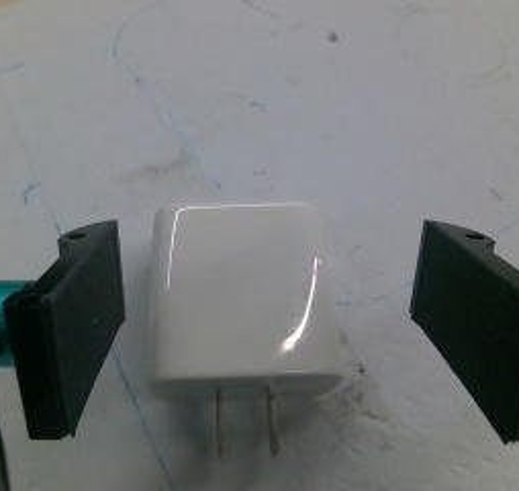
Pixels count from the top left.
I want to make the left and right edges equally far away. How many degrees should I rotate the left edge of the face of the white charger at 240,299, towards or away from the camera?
turn it away from the camera by 2 deg
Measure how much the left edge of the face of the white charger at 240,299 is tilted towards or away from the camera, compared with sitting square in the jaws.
towards by 1 deg
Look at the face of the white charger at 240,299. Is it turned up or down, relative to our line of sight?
up
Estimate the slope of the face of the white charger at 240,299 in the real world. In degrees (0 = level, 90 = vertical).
1 deg
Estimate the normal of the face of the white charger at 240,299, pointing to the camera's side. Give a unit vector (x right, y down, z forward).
[0.07, -0.51, -0.86]
